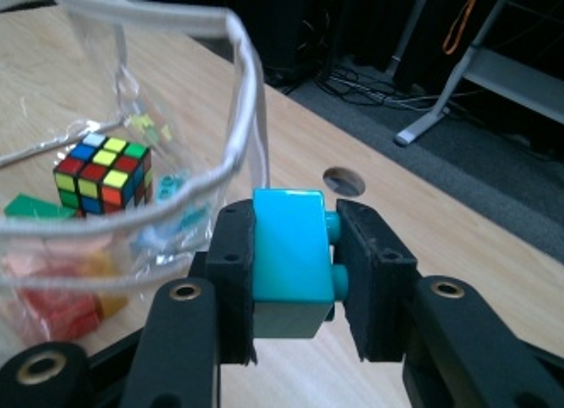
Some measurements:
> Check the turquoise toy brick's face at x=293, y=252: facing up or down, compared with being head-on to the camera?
up
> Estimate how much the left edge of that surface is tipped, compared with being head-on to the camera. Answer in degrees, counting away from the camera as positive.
-7
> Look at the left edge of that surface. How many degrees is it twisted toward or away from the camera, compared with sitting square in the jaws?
2° toward
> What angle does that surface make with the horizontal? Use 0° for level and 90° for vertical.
9°
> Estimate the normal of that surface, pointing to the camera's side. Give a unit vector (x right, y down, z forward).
(0.08, -0.62, -0.78)
